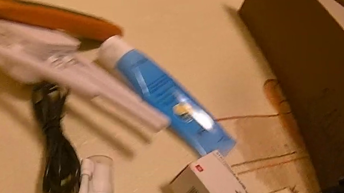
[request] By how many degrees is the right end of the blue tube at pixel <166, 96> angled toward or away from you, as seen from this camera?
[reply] 2° toward me.
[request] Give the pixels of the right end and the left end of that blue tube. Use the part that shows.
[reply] <225, 154> and <103, 42>
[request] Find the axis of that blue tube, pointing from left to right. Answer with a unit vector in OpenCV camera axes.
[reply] (0.73, 0.68, -0.01)
